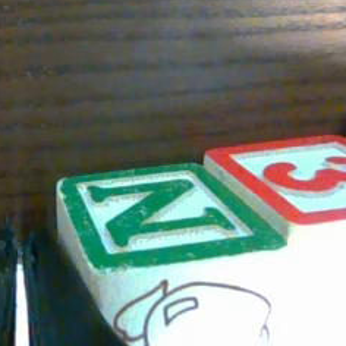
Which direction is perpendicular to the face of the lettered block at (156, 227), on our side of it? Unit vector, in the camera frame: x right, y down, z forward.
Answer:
[0.09, -0.87, -0.49]
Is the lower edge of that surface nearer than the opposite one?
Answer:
yes
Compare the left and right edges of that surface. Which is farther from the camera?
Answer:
the right edge
